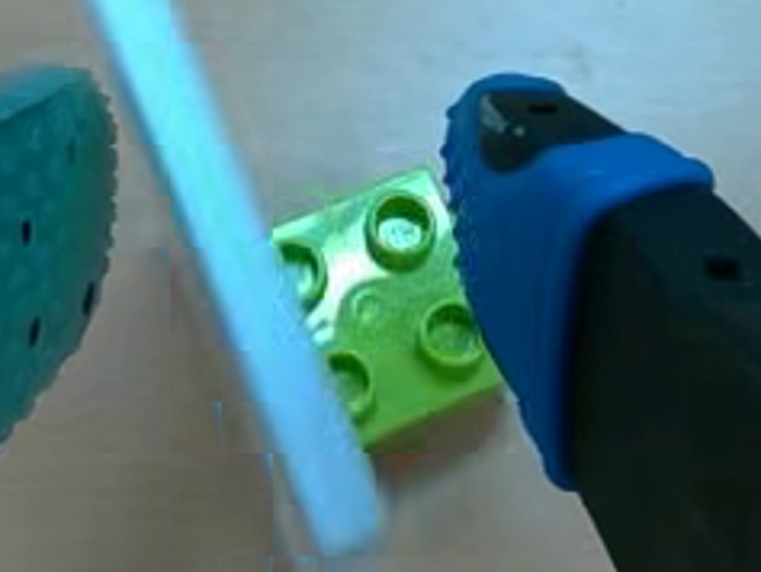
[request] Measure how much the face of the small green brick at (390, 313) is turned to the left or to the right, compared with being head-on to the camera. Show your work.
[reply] Normal (right, down, forward): [0.10, -0.09, -0.99]
Result: right by 6°
